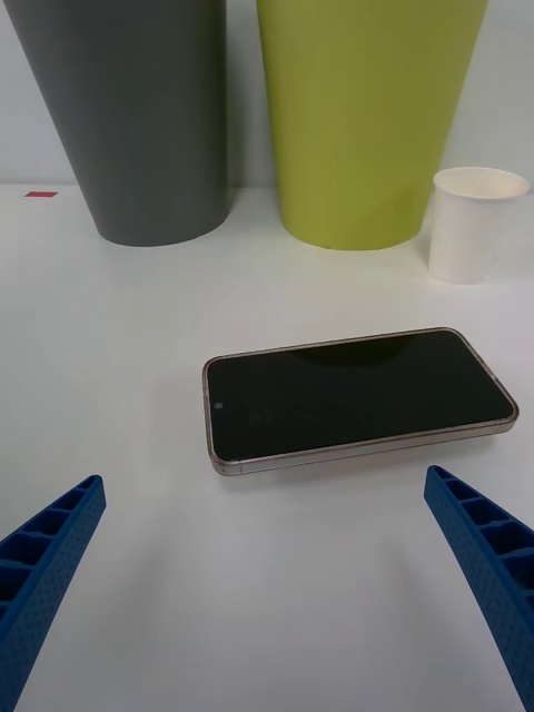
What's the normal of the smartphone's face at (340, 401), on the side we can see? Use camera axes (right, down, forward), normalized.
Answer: x=-0.03, y=-0.74, z=-0.67
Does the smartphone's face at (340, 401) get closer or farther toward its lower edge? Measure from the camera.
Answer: Closer.
